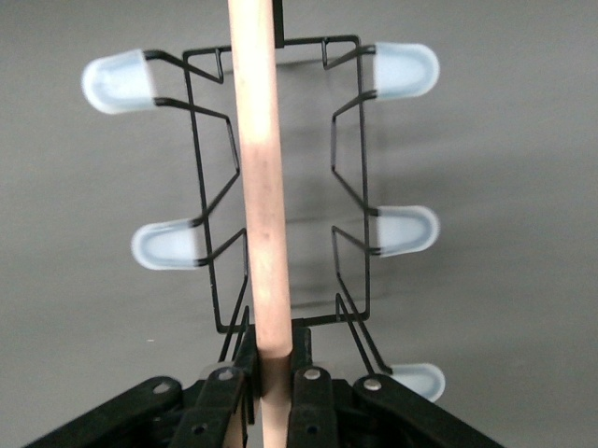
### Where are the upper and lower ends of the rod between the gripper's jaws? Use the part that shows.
(x=252, y=0) and (x=282, y=447)

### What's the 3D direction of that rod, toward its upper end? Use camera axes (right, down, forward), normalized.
(-0.04, -0.97, -0.22)

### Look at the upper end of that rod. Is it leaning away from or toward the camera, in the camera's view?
Toward

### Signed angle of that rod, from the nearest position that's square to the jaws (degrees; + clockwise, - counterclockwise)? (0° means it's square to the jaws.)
-1

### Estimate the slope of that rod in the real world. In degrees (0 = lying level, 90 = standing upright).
2 deg

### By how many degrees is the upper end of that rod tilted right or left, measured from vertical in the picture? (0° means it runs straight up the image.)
Left by 4 deg

